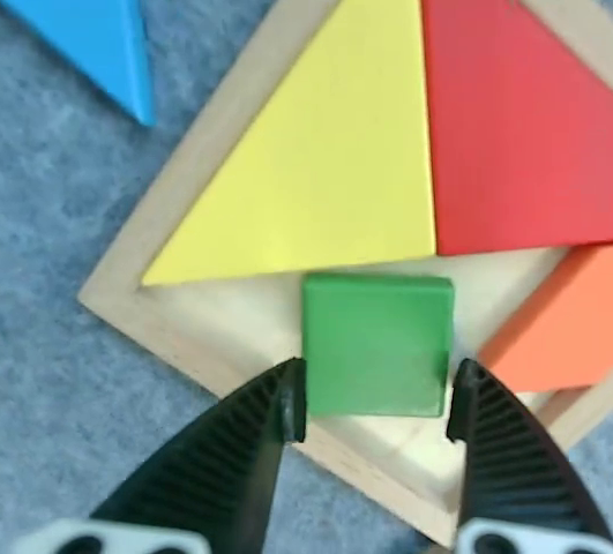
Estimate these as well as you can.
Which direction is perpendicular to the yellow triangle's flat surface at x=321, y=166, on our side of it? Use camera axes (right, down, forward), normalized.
(-0.08, 0.29, -0.95)
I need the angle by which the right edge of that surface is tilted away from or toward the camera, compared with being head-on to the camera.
3 degrees toward
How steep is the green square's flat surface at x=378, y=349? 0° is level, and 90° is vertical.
1 degree
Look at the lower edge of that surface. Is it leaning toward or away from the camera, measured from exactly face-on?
Away
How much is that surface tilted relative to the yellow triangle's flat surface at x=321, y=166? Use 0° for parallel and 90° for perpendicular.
1 degree
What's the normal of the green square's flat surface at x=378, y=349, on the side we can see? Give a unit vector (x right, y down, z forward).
(-0.08, 0.31, -0.95)
